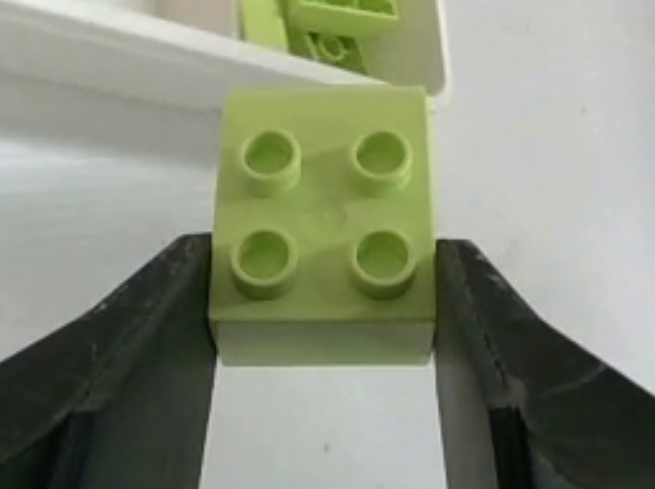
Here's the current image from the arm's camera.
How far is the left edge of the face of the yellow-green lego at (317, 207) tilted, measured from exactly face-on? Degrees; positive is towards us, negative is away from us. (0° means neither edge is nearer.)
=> 1
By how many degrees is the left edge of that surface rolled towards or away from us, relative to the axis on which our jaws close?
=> 5° towards.
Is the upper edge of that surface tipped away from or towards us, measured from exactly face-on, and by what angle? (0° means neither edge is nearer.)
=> 25° away.
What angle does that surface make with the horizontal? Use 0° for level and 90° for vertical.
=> 45°.
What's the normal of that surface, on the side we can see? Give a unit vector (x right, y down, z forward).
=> (0.03, -0.38, -0.92)
